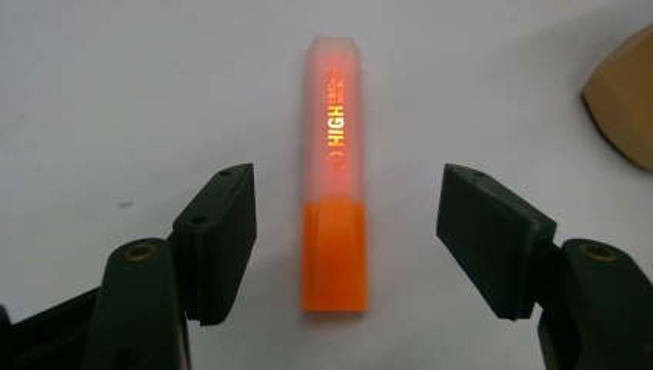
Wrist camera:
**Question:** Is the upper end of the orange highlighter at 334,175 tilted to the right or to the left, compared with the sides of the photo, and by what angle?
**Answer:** 0 deg

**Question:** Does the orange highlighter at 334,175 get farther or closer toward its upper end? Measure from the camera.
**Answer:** farther

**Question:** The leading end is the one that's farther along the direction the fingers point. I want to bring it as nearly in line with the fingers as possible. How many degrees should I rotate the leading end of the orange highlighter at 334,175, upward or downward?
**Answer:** turn it 54 deg downward

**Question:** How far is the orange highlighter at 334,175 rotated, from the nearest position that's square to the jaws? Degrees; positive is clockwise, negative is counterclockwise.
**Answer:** 0

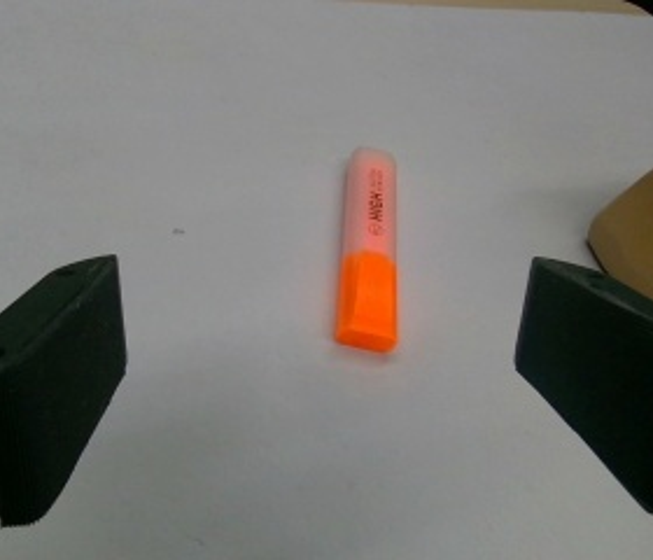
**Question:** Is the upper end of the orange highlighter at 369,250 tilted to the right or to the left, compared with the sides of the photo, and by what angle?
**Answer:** 1 deg to the right

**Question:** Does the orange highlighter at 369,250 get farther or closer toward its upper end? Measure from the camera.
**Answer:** farther

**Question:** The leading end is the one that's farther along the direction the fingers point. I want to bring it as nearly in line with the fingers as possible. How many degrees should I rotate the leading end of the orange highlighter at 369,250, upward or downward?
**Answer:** turn it 34 deg downward

